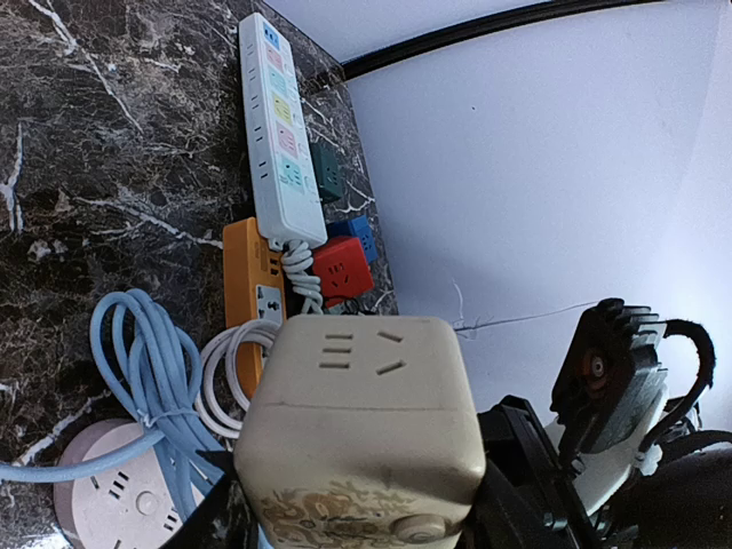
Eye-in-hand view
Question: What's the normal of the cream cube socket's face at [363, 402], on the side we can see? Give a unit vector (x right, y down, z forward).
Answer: x=0.01, y=-0.87, z=-0.50

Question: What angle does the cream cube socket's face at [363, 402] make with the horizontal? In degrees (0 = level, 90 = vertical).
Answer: 69 deg

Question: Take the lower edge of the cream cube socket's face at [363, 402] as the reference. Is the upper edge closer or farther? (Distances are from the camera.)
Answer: Farther

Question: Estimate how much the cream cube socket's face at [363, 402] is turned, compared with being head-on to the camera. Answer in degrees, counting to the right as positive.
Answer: 0

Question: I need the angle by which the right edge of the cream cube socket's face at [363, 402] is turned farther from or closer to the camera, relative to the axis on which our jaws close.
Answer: 1 deg farther

